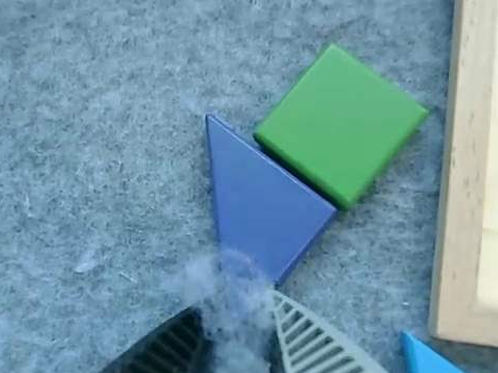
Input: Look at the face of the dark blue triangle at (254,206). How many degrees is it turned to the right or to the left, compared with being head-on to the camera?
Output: Left by 4°.
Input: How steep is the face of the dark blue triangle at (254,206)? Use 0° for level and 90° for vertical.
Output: 1°.
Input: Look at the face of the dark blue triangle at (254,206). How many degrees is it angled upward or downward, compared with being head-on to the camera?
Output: Up by 11°.
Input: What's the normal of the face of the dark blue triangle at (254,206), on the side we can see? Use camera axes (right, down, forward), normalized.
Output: (-0.08, -0.23, -0.97)
